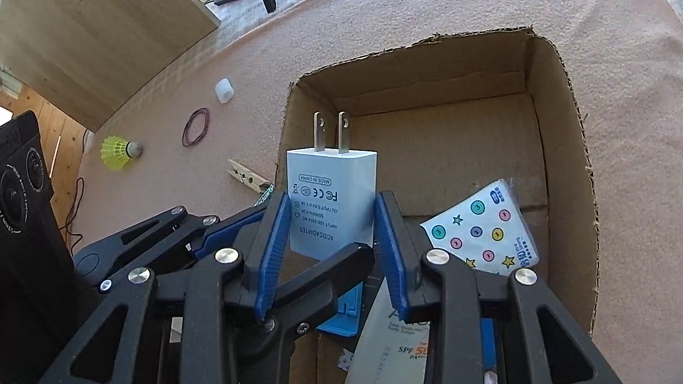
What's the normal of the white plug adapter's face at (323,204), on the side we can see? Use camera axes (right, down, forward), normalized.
[-0.47, 0.19, -0.86]
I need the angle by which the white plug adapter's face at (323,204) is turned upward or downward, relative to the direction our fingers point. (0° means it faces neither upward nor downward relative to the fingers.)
15 deg up
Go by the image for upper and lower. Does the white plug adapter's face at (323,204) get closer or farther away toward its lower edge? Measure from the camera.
farther away
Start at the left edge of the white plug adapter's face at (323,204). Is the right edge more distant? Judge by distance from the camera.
no
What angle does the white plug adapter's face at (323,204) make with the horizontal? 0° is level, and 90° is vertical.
22 deg
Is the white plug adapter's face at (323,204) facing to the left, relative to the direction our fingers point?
yes
